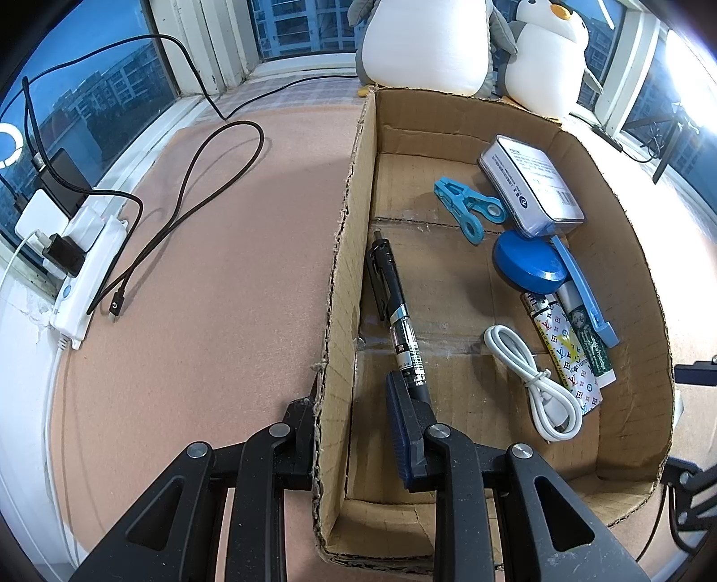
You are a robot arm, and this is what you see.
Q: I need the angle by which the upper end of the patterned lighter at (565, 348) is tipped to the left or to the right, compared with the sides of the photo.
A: 26 deg left.
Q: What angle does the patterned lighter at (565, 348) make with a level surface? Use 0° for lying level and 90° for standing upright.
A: 6 deg.
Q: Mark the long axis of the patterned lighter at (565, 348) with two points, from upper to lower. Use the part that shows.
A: (531, 288) and (591, 411)
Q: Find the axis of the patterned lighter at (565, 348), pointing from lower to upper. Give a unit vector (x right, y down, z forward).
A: (-0.28, -0.79, 0.54)
